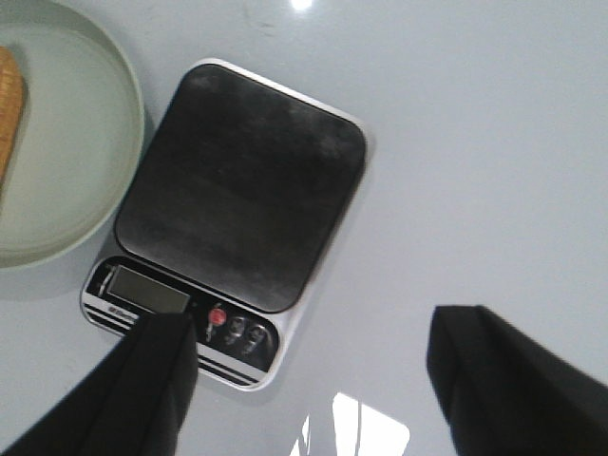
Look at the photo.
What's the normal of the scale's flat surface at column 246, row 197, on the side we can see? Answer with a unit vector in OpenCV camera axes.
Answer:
[-0.01, -0.03, -1.00]
